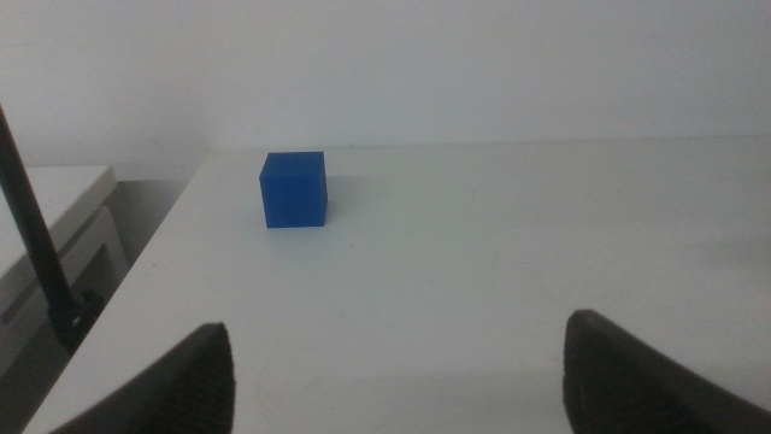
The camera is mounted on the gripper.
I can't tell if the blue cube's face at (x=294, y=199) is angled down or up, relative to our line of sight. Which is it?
down
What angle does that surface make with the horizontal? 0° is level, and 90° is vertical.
84 degrees
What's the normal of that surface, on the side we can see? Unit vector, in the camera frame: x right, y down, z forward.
(0.05, 0.58, -0.82)
